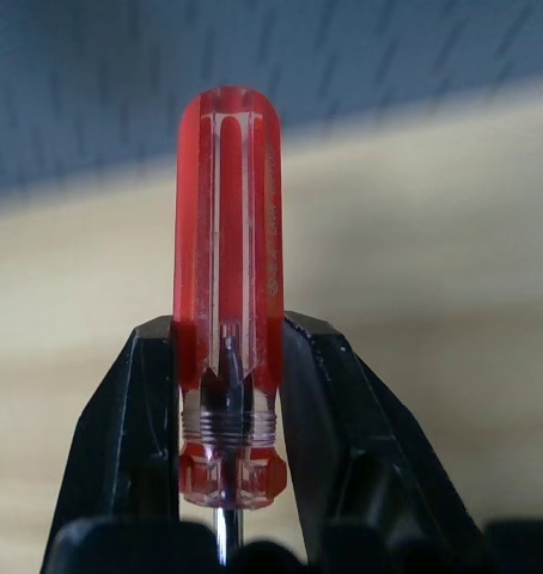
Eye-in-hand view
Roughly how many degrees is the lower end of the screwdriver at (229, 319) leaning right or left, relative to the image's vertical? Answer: 0°
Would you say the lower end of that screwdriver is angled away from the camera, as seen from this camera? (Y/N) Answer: N
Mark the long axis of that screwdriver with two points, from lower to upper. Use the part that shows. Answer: (227, 563) and (229, 87)
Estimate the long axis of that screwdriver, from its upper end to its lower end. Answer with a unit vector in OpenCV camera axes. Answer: [0.02, 0.97, -0.22]
